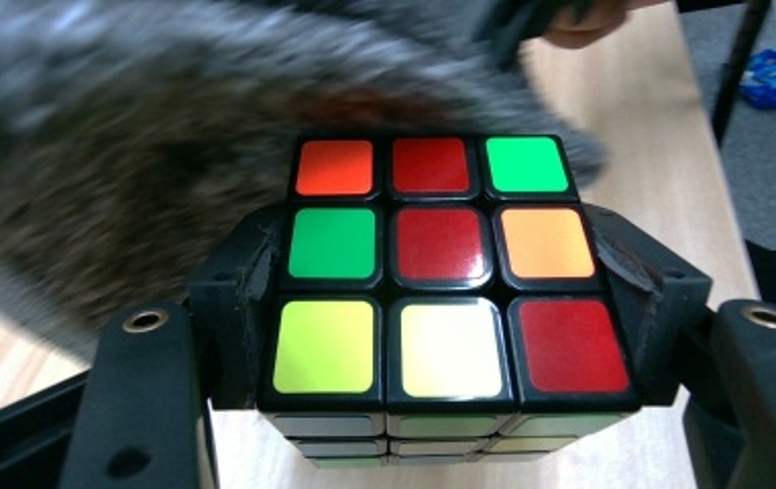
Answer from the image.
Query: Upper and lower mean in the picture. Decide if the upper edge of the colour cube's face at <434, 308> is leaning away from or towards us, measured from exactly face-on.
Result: Away.
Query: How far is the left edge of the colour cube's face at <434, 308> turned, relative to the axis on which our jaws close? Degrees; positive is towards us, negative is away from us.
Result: -1
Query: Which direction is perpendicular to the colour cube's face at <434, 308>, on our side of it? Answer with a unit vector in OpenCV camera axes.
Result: [-0.04, -0.54, -0.84]
